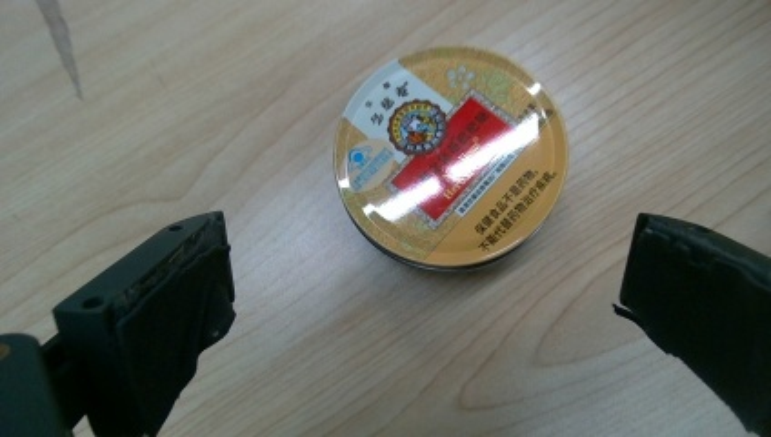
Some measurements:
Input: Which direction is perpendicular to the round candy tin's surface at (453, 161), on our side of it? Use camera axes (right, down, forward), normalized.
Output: (-0.13, -0.22, -0.97)
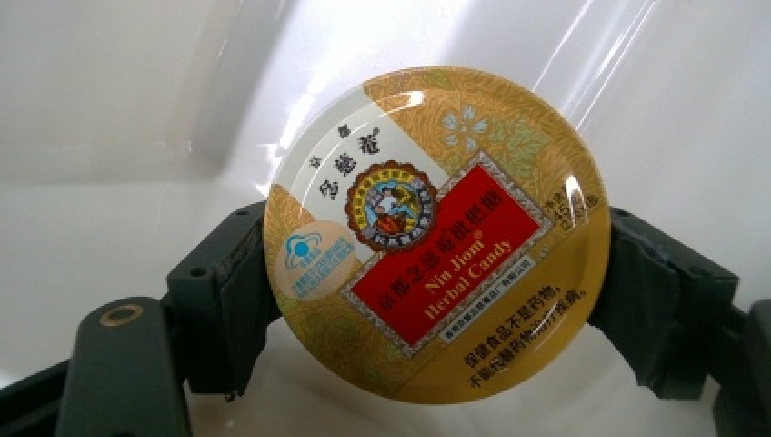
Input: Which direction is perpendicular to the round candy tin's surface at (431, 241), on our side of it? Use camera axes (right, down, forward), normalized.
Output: (-0.04, 0.17, -0.99)
